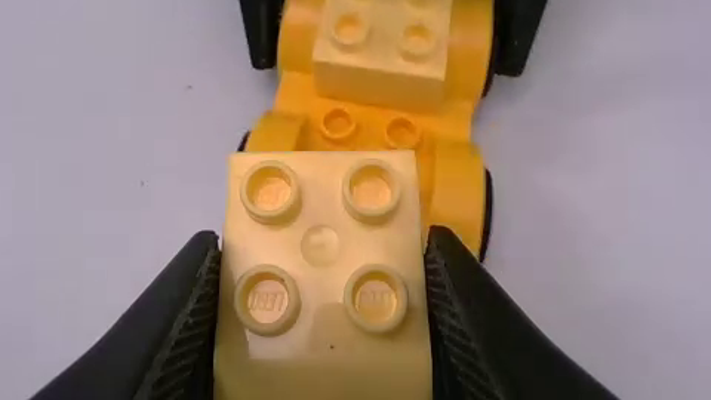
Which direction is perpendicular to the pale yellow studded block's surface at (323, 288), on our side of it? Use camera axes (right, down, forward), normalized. (-0.01, -0.27, -0.96)
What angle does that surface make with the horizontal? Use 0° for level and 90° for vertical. 2 degrees
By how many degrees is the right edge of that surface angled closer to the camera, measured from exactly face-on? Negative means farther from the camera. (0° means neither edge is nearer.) 4
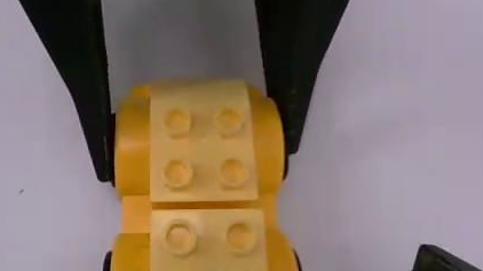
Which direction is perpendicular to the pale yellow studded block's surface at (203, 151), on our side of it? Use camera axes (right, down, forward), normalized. (0.11, -0.35, -0.93)
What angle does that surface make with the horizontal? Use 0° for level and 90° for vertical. 1 degree
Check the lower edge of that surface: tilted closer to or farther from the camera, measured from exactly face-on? Closer
